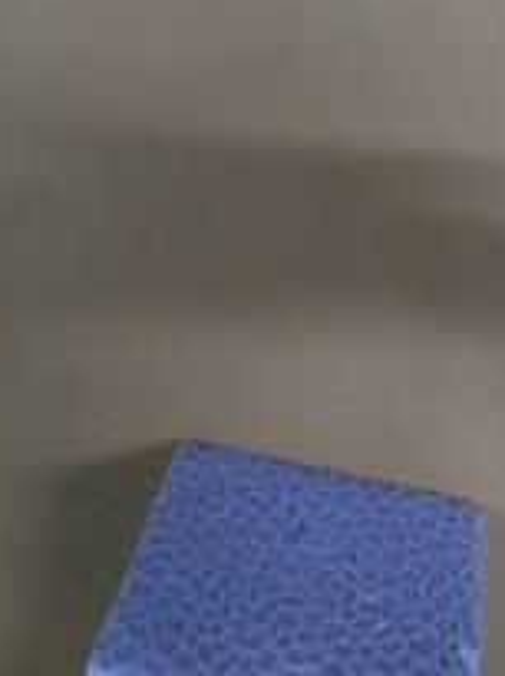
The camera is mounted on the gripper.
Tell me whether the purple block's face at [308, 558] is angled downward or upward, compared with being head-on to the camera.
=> upward
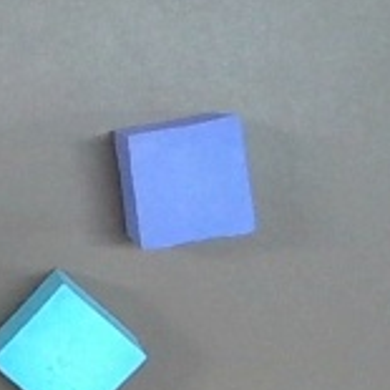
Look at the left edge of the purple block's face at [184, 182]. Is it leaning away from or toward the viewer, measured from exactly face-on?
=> toward the viewer
